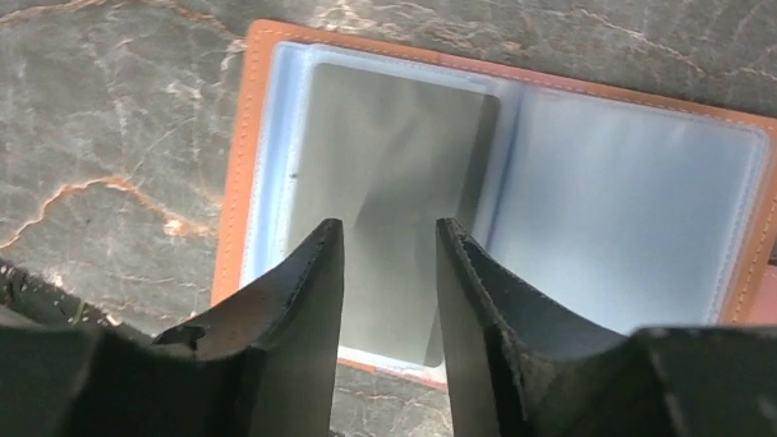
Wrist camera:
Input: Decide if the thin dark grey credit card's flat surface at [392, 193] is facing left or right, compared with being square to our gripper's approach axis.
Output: Left
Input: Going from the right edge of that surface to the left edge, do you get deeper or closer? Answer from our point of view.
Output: Deeper
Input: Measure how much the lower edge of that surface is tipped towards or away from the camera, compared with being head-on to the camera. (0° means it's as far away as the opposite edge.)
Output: Away from the camera by 17°
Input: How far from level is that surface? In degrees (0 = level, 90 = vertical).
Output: 4°
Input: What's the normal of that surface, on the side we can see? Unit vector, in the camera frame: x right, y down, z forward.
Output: (-0.18, 0.33, -0.93)
